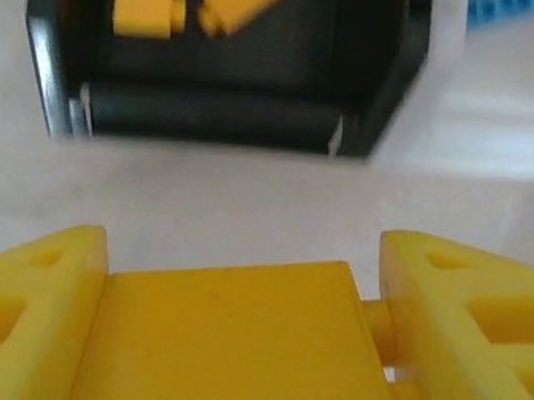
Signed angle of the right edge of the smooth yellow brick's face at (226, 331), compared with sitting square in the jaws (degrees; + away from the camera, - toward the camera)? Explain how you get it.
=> Normal (right, down, forward): (-0.02, -0.82, -0.57)
Line between the fingertips: (1.00, -0.01, 0.04)
Result: -2
